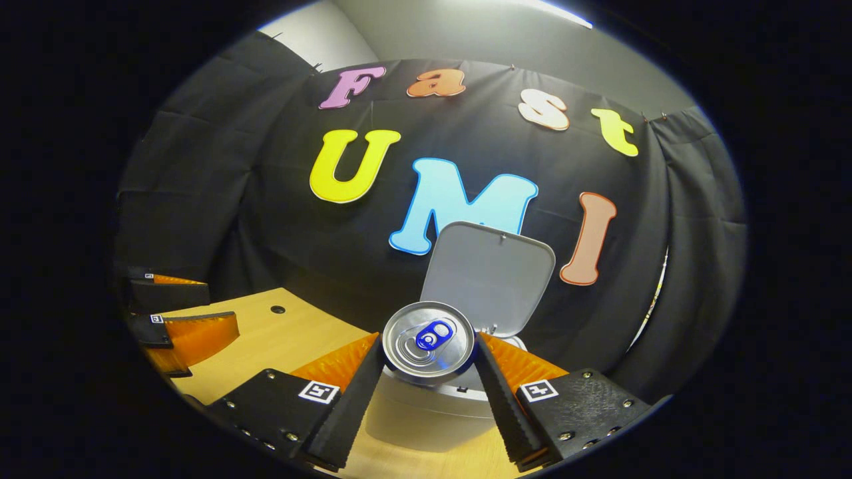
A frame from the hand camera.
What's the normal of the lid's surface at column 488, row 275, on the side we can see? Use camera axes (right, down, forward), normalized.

(-0.22, 0.09, -0.97)

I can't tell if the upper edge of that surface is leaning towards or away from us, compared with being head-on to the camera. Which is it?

towards

